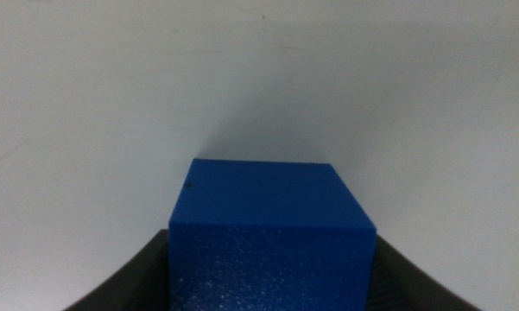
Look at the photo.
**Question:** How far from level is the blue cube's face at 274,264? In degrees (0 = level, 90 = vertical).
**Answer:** 2 degrees

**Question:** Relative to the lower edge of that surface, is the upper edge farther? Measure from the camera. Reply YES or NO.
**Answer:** NO

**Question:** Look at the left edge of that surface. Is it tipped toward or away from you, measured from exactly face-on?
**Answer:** toward

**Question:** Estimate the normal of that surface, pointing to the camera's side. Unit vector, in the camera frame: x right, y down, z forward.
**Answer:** [0.10, 0.25, -0.96]

